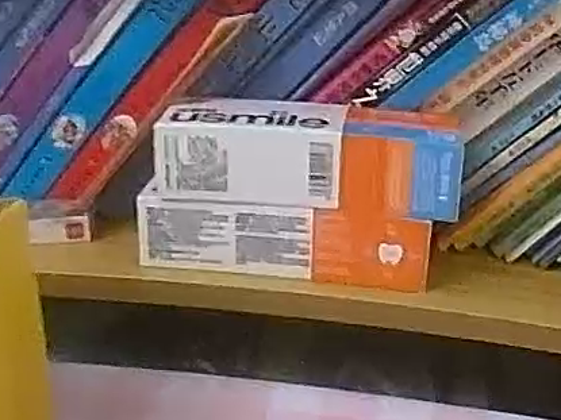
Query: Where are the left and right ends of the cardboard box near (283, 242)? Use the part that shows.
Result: (136, 235) and (430, 255)
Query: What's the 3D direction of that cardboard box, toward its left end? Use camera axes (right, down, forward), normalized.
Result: [-0.99, -0.06, 0.16]
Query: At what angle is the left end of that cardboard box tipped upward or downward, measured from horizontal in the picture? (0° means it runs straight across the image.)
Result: 4 degrees upward
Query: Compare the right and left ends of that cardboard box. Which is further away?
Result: the left end
